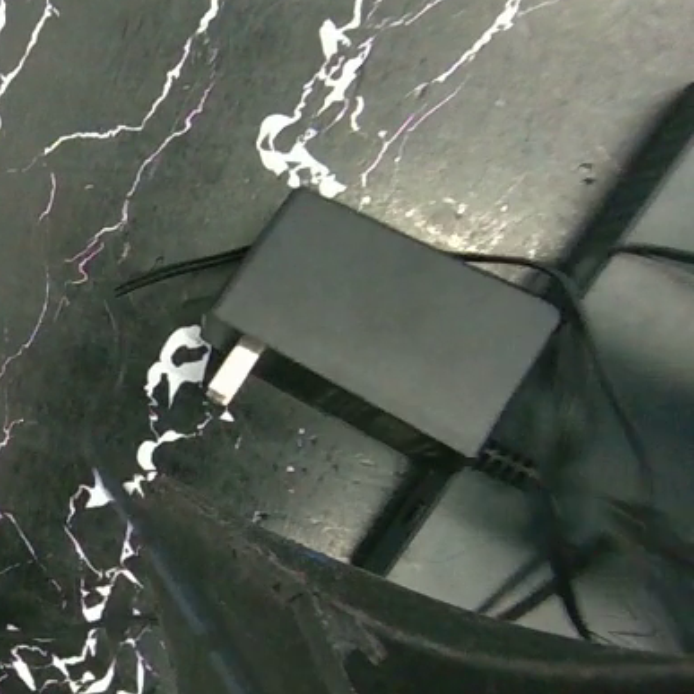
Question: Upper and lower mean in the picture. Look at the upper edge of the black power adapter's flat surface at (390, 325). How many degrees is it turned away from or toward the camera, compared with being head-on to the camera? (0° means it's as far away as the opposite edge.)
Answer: away from the camera by 16 deg

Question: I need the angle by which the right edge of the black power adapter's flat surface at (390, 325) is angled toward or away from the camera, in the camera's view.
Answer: away from the camera by 18 deg

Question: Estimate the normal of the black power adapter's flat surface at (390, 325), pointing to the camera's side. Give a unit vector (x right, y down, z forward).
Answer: x=0.26, y=-0.25, z=-0.93

